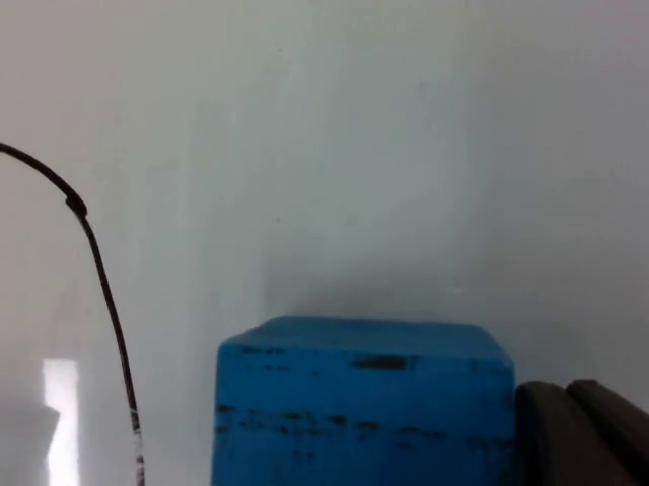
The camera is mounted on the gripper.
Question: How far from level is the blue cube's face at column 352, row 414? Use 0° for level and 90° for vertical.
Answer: 4°

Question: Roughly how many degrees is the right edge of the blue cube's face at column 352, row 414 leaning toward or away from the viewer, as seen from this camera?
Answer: 9° toward

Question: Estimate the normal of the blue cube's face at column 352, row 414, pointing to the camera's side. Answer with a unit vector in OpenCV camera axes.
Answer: (-0.19, -0.13, -0.97)

